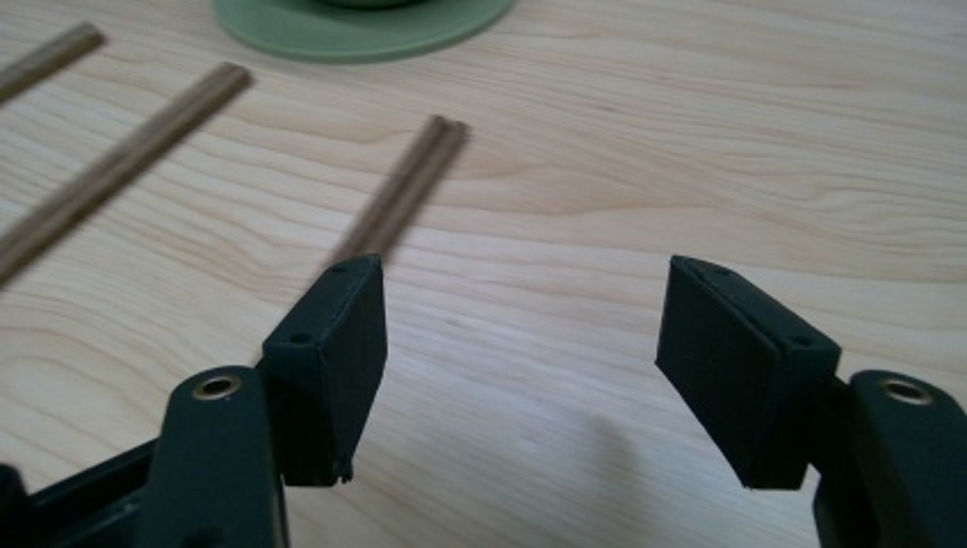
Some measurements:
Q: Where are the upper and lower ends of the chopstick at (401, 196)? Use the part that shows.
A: (457, 119) and (345, 273)
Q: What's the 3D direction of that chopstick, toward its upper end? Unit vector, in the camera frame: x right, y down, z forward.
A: [0.39, -0.74, 0.55]
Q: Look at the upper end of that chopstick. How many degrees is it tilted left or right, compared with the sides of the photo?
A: Right by 36 degrees
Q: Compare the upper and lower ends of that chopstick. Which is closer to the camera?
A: The lower end
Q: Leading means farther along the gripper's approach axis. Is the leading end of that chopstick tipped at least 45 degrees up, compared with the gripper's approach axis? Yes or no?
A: No
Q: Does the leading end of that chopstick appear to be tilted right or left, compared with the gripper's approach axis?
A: Right
